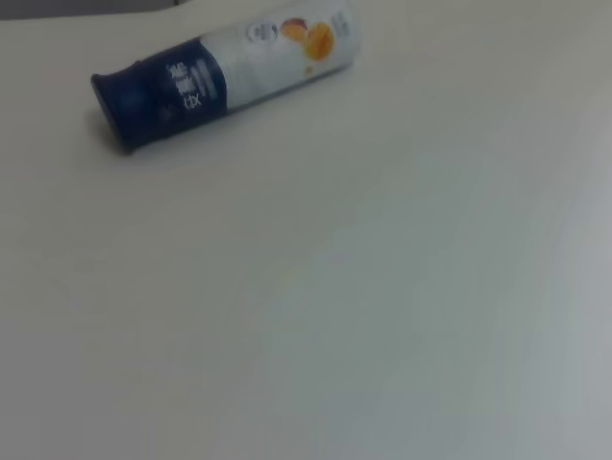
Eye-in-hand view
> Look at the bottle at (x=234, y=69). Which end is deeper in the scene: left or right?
right
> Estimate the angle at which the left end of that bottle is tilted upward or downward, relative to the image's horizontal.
21 degrees down
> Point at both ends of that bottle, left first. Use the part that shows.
(x=107, y=117) and (x=356, y=23)
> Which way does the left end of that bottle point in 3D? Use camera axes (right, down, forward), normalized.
[-0.88, 0.41, -0.22]
